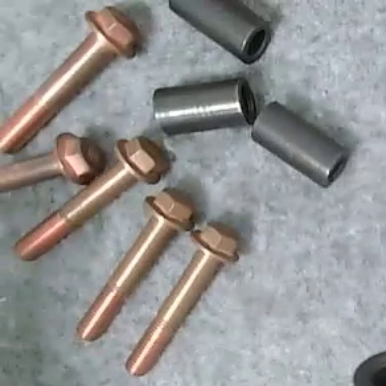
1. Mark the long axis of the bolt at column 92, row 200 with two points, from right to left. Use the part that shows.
column 159, row 146 and column 20, row 257
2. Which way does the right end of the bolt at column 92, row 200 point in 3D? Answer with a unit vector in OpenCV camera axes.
(0.71, -0.57, -0.41)
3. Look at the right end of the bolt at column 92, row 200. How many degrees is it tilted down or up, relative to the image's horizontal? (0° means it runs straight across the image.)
39° up
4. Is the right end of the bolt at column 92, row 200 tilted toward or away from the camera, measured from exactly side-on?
Toward the camera
